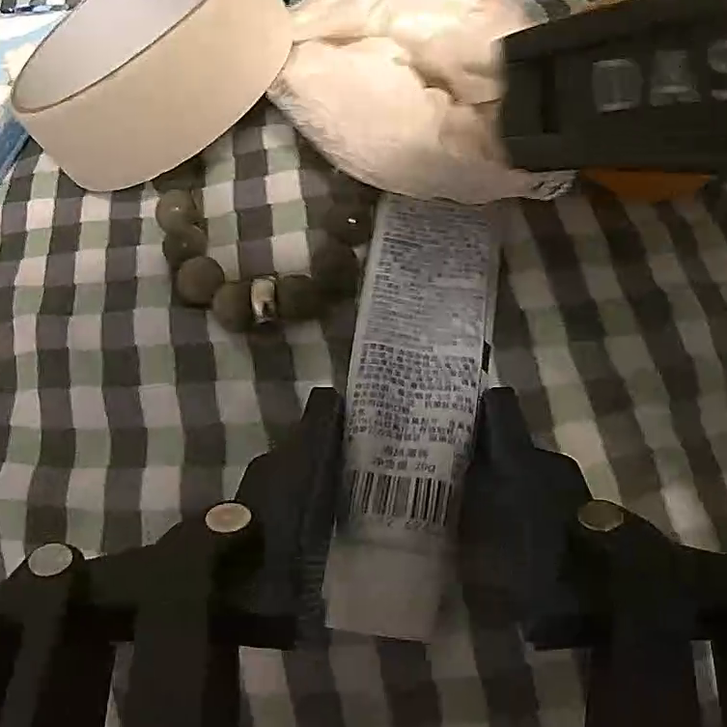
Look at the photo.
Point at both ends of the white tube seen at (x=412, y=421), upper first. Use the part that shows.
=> (x=446, y=201) and (x=377, y=638)
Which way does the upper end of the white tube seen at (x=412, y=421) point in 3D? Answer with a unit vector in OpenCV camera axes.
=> (0.18, -0.94, 0.30)
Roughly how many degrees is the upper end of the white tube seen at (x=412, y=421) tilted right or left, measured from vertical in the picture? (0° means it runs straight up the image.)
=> right by 9 deg
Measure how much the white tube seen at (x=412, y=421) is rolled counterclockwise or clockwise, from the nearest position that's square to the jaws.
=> clockwise by 12 deg
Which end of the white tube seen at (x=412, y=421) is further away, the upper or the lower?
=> upper
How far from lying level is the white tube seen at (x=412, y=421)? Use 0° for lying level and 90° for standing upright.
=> 3 deg
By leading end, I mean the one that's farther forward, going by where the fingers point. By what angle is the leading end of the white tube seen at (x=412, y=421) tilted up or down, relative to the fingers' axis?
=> up by 46 deg
